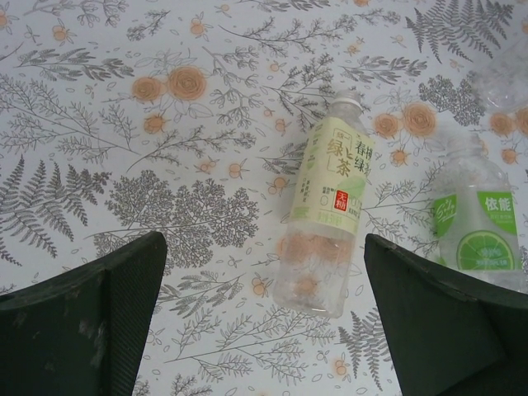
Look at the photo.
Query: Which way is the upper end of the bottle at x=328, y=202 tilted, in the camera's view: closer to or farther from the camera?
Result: Farther.
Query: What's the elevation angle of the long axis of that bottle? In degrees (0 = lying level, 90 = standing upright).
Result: 0 degrees.
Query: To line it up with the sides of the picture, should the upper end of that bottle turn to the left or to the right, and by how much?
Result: Turn it 13 degrees left.
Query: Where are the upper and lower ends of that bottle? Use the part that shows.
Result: x=354, y=91 and x=303, y=312
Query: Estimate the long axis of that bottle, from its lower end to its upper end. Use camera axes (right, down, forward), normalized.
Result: x=0.26, y=-0.94, z=0.21
